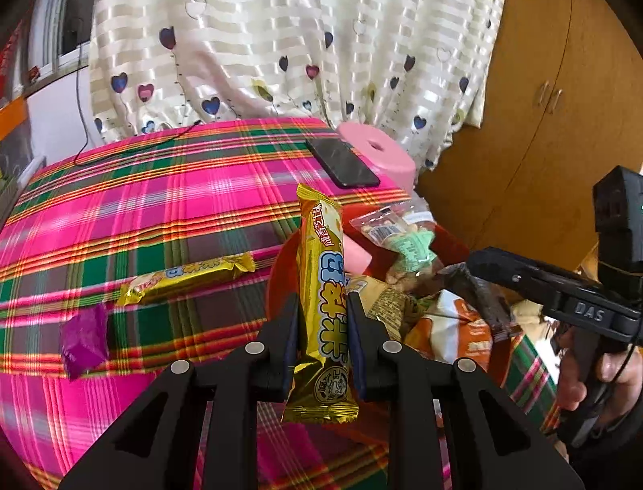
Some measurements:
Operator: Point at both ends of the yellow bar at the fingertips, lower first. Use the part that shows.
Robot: (323, 423) and (321, 183)
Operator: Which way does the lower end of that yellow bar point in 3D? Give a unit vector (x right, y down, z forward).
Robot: (0.01, 0.82, -0.57)
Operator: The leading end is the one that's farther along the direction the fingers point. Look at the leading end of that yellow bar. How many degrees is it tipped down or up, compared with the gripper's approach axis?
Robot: 38° up
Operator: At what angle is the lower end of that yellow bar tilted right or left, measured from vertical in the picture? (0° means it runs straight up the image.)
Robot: 1° right
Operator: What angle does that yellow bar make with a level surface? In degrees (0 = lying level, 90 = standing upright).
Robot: 8°
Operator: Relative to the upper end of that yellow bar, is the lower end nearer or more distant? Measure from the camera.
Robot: nearer
